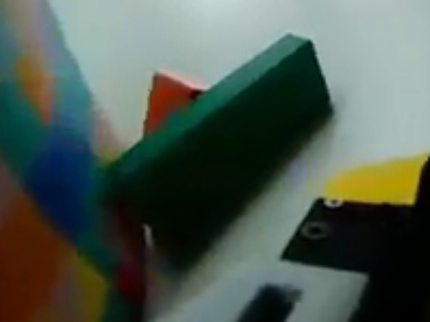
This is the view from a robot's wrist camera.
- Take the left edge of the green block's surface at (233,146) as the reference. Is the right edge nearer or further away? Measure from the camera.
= further away
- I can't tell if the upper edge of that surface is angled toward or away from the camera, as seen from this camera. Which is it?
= toward
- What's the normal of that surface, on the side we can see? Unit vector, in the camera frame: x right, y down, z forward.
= [0.53, 0.34, -0.78]
